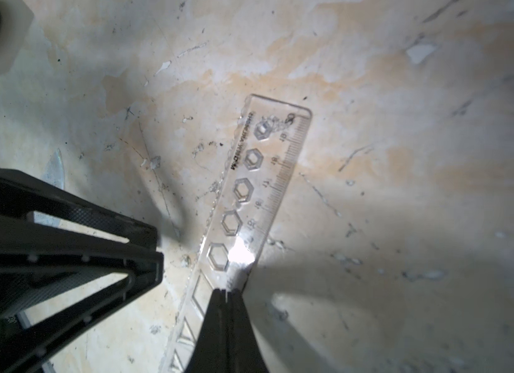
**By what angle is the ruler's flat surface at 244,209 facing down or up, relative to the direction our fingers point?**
up by 27 degrees

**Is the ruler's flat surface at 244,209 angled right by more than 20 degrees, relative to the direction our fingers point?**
no

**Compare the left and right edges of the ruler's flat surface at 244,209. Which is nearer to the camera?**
right

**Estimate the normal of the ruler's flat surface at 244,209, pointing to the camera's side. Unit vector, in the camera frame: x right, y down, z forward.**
(-0.34, 0.02, -0.94)

